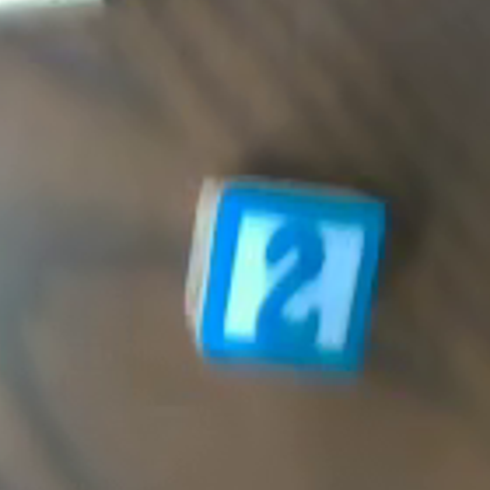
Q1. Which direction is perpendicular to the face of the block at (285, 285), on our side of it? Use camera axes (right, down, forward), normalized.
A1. x=0.14, y=0.17, z=-0.98

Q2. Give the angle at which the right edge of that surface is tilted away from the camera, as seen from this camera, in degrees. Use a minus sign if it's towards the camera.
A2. 10

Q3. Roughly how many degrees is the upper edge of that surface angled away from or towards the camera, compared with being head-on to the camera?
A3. towards the camera by 12°

